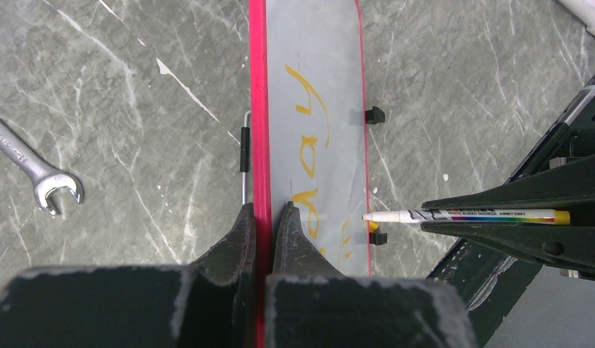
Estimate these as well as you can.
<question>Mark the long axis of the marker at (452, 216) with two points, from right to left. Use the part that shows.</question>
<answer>(569, 215) and (362, 217)</answer>
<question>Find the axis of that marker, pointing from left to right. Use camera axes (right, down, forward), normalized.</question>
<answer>x=0.85, y=-0.08, z=-0.52</answer>
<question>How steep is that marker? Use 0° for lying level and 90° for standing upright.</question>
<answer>45°</answer>
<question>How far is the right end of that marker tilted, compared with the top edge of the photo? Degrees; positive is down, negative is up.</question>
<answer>0</answer>
